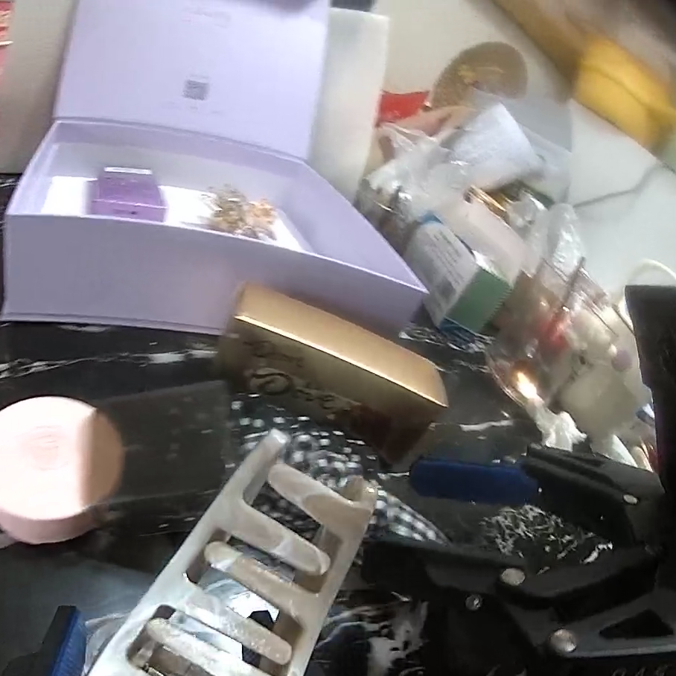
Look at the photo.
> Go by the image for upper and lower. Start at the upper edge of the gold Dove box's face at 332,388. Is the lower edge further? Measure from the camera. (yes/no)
yes
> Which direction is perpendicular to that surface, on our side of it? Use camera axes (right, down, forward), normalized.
[0.05, 0.51, -0.86]
